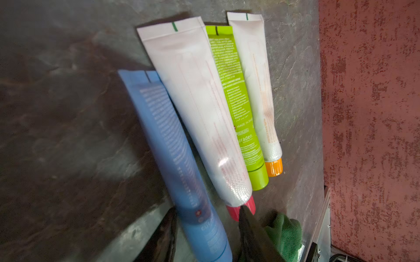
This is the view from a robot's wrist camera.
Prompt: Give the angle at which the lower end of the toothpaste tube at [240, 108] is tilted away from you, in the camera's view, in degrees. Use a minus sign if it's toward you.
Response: 5

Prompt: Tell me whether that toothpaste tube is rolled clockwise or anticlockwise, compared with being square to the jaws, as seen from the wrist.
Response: Anticlockwise.

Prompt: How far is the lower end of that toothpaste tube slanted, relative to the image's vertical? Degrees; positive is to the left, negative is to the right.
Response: -15

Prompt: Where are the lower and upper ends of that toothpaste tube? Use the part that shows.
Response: [262, 189] and [216, 21]

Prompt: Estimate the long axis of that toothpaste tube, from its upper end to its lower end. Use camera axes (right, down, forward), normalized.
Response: [0.30, 0.94, 0.14]

